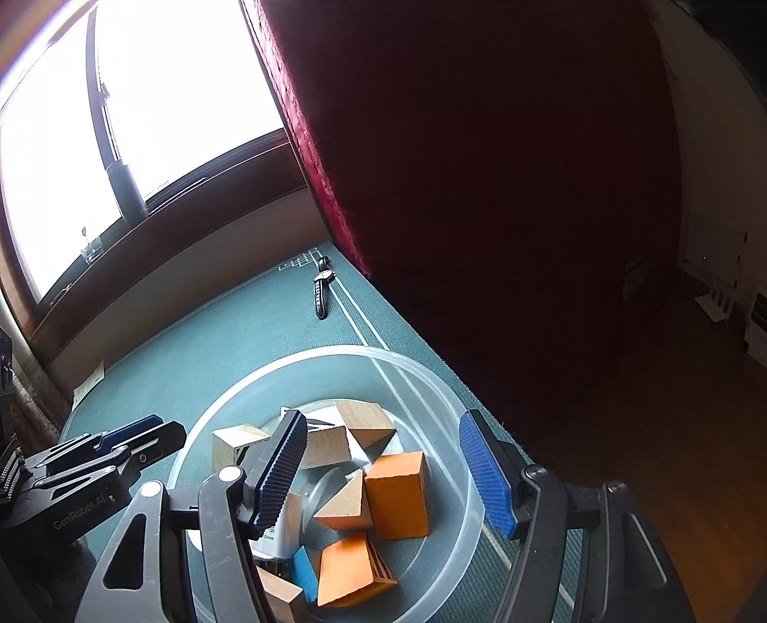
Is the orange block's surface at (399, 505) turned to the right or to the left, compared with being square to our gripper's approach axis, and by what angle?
9° left
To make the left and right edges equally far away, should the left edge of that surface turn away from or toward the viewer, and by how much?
turn it 6° toward the viewer
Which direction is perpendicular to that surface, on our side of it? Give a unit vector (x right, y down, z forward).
x=-0.15, y=-0.19, z=-0.97
